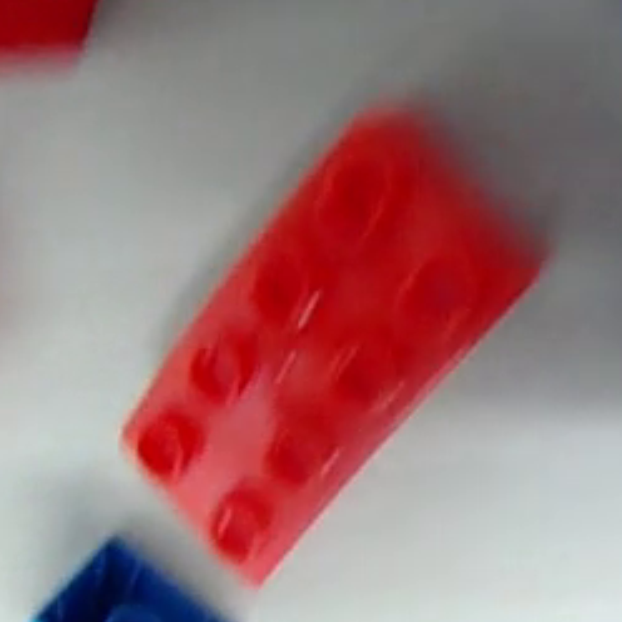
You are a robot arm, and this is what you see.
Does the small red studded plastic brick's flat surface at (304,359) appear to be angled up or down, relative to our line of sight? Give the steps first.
Normal (right, down, forward): (-0.28, 0.20, -0.94)
Result: Down
